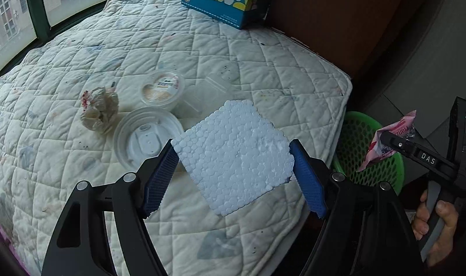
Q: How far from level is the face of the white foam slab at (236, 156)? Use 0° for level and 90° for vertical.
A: 10°
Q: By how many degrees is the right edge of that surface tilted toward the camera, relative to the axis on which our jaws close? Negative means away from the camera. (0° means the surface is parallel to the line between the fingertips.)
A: -2
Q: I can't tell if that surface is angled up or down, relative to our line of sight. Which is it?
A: up
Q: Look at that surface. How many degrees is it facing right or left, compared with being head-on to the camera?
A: right by 4°
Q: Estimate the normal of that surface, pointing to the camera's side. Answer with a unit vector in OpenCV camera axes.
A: x=0.05, y=-0.33, z=-0.94
